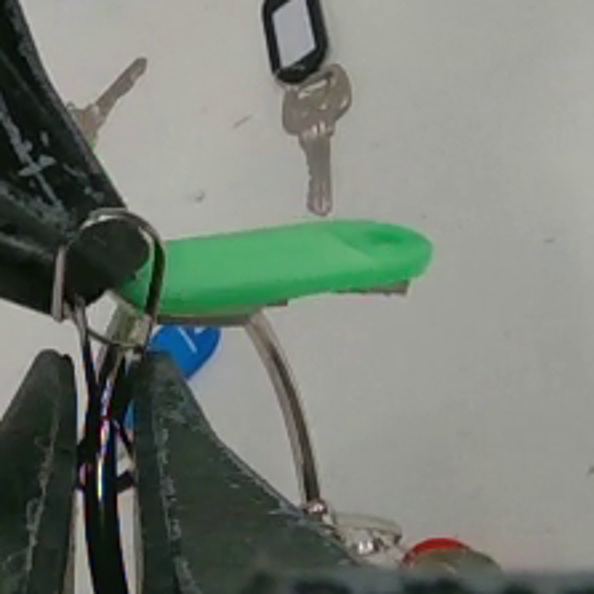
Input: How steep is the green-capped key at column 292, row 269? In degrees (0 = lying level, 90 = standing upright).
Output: 55 degrees.
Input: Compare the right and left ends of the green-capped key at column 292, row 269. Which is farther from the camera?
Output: Right.
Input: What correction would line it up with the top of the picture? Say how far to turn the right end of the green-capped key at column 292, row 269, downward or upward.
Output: Turn it down by 8 degrees.
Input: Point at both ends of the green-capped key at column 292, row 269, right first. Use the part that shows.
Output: column 433, row 250 and column 156, row 288
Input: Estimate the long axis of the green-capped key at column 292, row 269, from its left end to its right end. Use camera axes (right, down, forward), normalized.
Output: [0.81, -0.13, 0.57]
